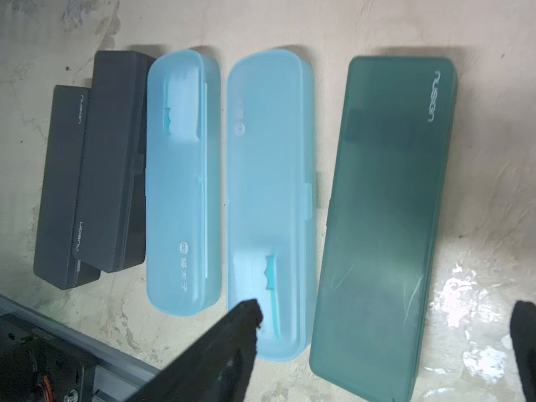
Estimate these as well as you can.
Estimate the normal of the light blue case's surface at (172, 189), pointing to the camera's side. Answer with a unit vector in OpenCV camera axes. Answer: [-0.67, 0.06, -0.74]
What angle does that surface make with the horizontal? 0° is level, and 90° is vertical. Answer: 1 degree.
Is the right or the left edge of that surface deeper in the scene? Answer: Left.
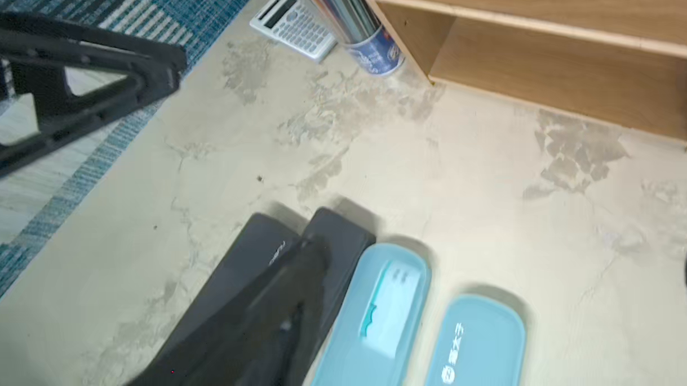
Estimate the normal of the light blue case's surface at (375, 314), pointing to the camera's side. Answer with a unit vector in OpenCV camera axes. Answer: [-0.50, -0.29, -0.81]
